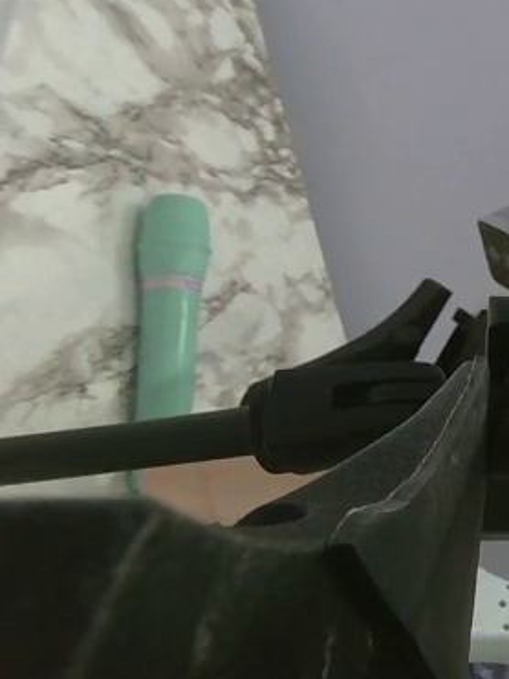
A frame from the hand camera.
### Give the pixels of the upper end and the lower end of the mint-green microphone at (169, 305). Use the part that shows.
(173, 193) and (166, 417)

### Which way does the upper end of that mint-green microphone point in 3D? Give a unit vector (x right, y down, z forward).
x=-0.01, y=-0.99, z=0.13

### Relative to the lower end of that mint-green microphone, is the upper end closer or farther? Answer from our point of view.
Farther.

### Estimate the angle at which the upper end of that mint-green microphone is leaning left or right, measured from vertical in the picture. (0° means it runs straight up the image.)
Right by 2°.

